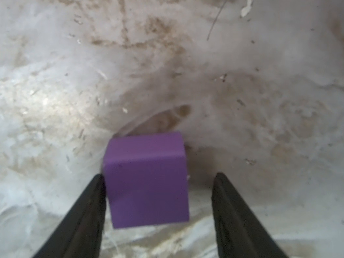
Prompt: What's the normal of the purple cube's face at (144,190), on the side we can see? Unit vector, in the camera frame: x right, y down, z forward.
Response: (0.07, 0.45, -0.89)

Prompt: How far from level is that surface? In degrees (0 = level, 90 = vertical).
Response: 3 deg

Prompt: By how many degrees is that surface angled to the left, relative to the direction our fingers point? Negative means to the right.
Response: -1

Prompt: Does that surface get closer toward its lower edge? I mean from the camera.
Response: no

